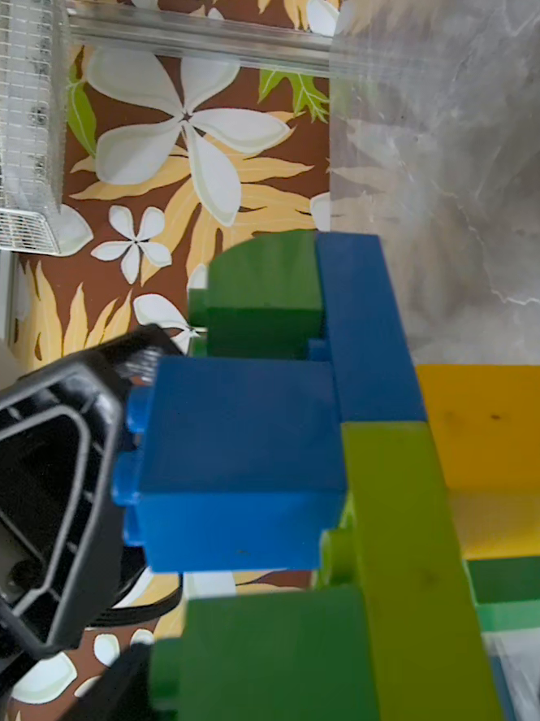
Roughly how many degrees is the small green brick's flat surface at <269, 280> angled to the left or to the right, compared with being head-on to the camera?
0 degrees

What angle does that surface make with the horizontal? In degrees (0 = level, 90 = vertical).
87 degrees

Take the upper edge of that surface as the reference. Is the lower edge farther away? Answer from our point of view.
No

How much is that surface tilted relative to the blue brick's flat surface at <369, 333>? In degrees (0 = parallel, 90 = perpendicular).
2 degrees

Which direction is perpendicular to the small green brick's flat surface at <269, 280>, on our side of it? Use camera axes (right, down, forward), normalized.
(0.00, -0.68, -0.74)

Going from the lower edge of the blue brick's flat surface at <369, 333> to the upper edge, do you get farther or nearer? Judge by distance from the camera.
Farther

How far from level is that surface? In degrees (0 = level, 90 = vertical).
87 degrees

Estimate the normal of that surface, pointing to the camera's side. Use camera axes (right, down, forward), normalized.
(0.00, -0.70, -0.72)

